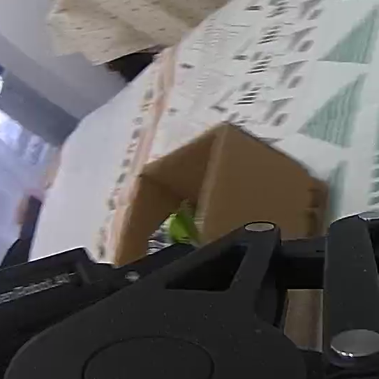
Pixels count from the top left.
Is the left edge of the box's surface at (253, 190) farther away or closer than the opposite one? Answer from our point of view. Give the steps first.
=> Normal (right, down, forward): x=0.41, y=-0.25, z=-0.88
Result: Closer.
